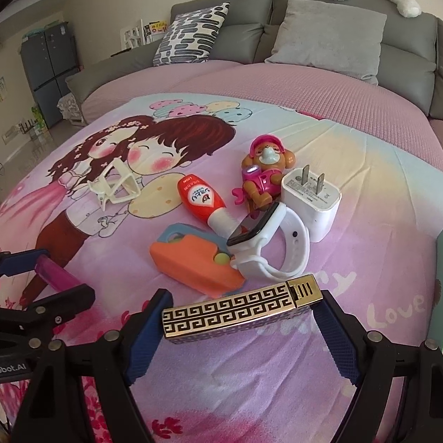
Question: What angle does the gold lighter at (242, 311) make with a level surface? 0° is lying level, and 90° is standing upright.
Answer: 5°

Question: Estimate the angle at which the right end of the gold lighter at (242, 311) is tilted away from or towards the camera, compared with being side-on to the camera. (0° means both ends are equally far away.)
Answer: 7° away from the camera

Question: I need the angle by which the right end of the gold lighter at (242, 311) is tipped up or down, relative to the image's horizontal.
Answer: 15° up

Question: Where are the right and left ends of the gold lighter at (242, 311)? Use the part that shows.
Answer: (319, 287) and (163, 329)

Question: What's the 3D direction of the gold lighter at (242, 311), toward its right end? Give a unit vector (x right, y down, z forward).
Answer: x=0.97, y=-0.21, z=0.11

